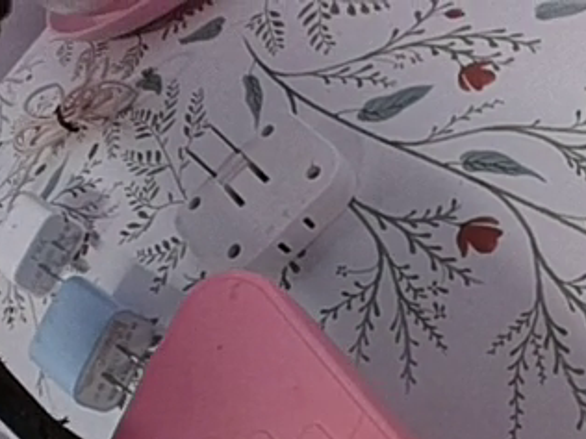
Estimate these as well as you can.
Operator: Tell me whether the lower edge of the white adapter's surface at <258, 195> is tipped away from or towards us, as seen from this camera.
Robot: towards
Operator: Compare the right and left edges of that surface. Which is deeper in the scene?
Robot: the left edge
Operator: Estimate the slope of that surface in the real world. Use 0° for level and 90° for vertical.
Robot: 1 deg
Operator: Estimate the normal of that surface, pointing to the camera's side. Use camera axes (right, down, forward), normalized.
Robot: [-0.49, -0.47, -0.73]
